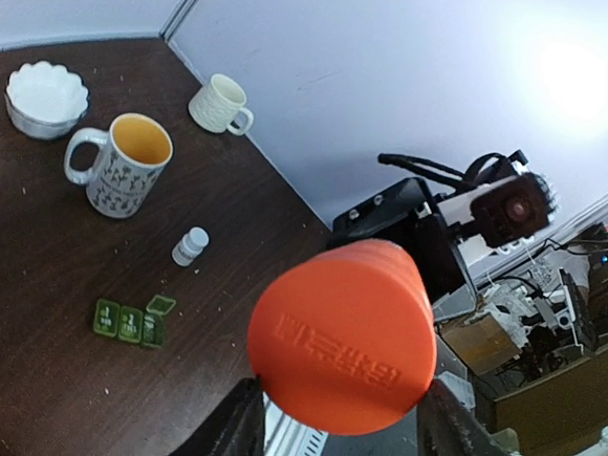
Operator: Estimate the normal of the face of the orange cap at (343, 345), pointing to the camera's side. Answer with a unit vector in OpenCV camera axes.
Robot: x=-0.24, y=0.01, z=-0.97
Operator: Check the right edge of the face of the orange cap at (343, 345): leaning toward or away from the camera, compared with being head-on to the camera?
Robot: toward
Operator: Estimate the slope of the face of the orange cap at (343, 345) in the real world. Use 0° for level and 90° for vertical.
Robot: 69°
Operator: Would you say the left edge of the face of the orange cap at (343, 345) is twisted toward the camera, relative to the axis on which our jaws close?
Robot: no
